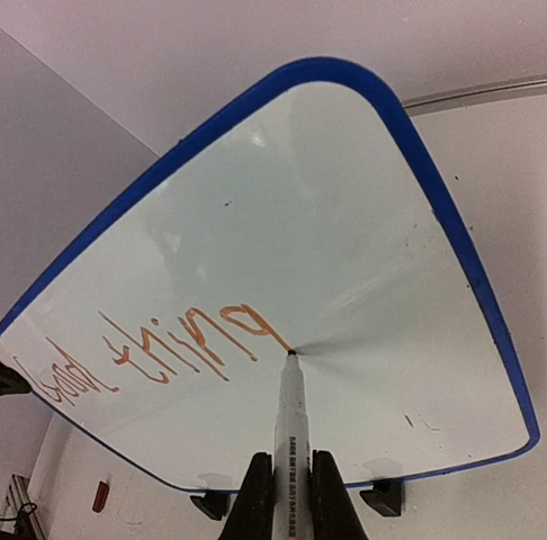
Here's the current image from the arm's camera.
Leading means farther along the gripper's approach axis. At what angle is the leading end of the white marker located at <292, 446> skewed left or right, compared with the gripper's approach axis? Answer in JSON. {"direction": "none", "degrees": 0}
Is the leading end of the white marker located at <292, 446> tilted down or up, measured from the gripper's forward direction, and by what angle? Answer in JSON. {"direction": "down", "degrees": 14}
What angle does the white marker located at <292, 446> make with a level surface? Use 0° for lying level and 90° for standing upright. 31°.
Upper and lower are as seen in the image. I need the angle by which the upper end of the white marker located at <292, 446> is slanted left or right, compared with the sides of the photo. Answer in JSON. {"direction": "none", "degrees": 0}
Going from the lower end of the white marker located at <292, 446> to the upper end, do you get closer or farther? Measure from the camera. Farther.
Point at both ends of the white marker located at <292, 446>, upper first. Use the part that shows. <292, 352> and <293, 539>
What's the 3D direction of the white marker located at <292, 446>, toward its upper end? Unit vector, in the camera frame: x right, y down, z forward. (0.04, -0.20, 0.98)
